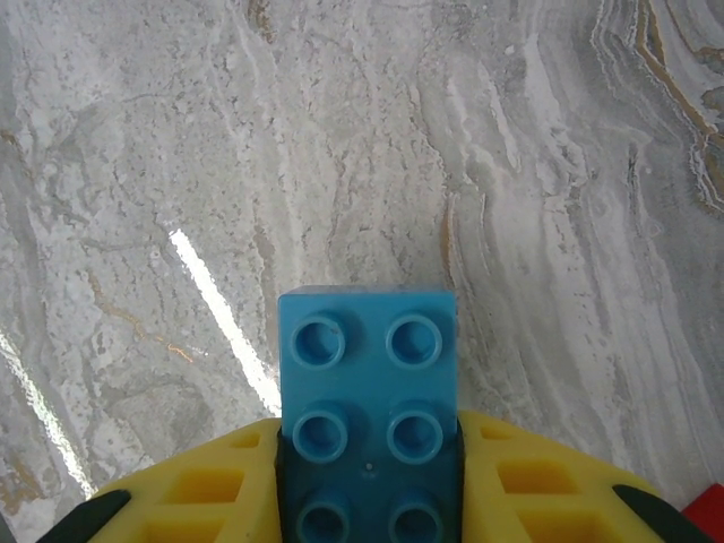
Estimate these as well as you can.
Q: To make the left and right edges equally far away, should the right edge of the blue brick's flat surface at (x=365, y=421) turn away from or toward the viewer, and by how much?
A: turn it 2° away from the viewer
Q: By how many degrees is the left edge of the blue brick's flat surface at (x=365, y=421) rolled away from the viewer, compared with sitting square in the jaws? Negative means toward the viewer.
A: 2
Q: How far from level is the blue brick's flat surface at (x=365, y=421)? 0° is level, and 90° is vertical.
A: 4°
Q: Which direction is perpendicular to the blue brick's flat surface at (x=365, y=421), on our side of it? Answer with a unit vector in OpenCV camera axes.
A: [-0.04, 0.04, -1.00]
